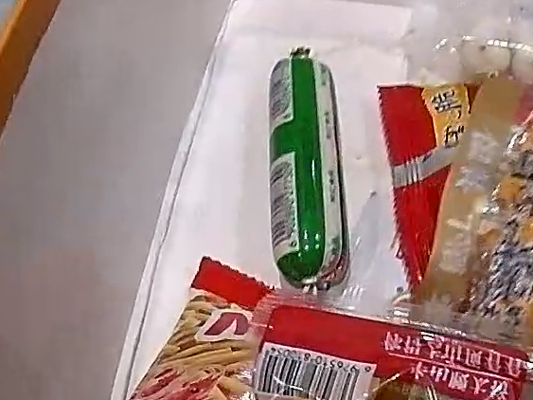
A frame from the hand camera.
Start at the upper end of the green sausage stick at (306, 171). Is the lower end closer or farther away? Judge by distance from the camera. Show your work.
Ends: lower (313, 294); upper (299, 48)
Axis, upper to lower (right, down, forward): [0.03, 0.88, -0.47]
Result: Closer.

